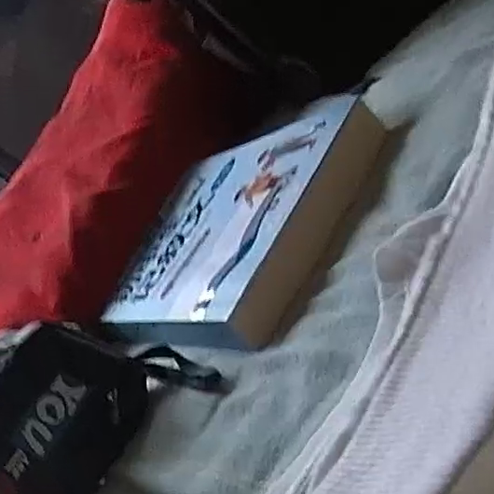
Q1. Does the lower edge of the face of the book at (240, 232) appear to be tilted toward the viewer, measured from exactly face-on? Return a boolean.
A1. True

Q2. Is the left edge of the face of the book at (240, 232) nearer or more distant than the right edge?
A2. More distant

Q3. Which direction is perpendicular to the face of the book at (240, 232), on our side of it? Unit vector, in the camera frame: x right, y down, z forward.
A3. x=-0.71, y=-0.63, z=-0.33

